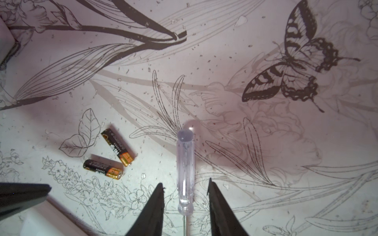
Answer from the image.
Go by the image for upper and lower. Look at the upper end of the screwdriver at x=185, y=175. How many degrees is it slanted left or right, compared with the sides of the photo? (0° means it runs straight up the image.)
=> left by 1 degree
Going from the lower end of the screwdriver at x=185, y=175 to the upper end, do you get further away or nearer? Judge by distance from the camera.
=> nearer
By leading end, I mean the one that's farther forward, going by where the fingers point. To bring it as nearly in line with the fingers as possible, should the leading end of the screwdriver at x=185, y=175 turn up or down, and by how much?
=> turn it down by 66 degrees
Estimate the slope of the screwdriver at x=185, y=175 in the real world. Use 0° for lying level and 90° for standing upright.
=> 0 degrees
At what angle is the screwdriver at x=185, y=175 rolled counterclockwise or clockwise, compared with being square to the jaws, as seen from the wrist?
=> counterclockwise by 1 degree
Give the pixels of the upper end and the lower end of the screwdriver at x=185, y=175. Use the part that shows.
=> x=185, y=129 and x=186, y=235
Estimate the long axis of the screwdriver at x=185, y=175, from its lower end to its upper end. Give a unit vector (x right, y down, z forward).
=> (-0.01, -1.00, -0.07)
